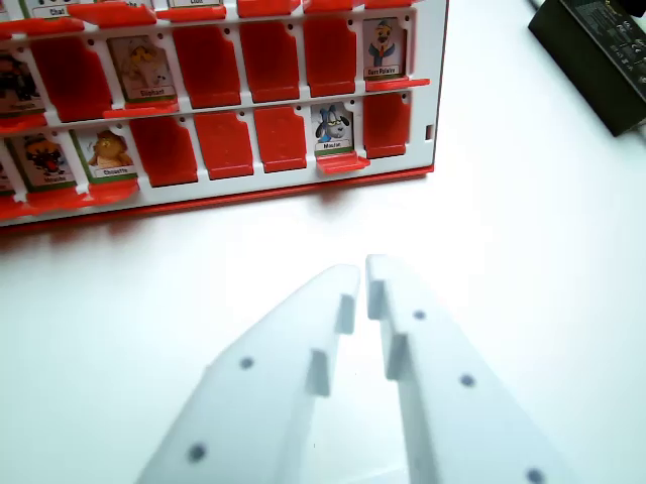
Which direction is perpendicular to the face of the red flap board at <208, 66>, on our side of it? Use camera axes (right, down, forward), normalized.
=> x=0.17, y=0.48, z=-0.86
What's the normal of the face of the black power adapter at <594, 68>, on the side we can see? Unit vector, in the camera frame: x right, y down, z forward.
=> x=-0.89, y=0.39, z=-0.24
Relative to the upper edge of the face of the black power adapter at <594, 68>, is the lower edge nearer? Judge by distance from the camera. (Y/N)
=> N
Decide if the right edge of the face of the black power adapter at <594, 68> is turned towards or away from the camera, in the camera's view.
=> towards
